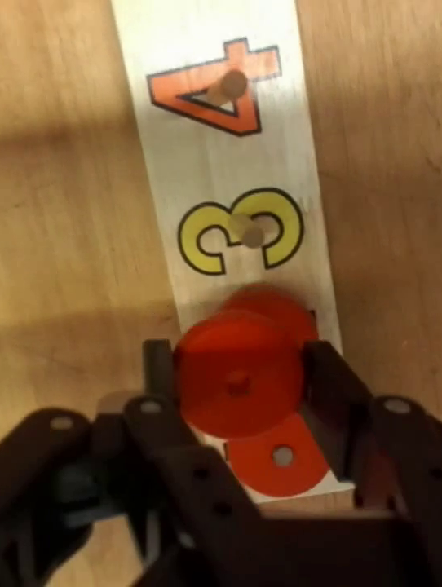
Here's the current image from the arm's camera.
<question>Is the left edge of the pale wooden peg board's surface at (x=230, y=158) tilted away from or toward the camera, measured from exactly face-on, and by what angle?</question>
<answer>5 deg toward</answer>
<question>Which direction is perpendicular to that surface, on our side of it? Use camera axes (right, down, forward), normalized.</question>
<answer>(0.08, 0.29, -0.95)</answer>
